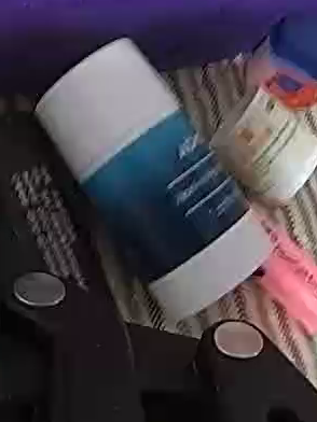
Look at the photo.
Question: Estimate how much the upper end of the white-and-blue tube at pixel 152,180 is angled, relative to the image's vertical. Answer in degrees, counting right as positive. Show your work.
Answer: Ends: upper 75,64; lower 223,298
Result: -32

